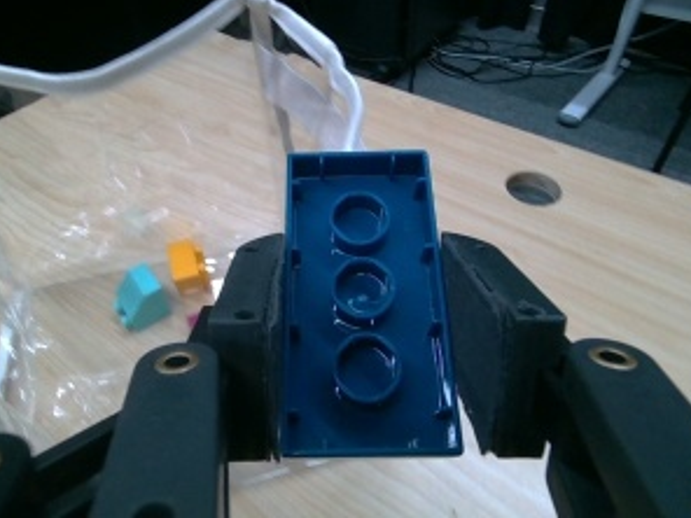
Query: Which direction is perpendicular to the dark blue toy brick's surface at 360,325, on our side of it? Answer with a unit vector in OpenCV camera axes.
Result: (0.00, -0.45, -0.89)
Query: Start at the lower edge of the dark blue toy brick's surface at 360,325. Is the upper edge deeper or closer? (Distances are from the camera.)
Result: Deeper.
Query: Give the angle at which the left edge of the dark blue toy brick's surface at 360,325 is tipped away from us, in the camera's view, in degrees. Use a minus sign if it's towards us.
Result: -2
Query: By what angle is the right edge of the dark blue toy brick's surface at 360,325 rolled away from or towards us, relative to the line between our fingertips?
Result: 3 deg towards.
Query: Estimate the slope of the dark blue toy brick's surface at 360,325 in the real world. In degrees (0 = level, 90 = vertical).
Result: 16 deg.
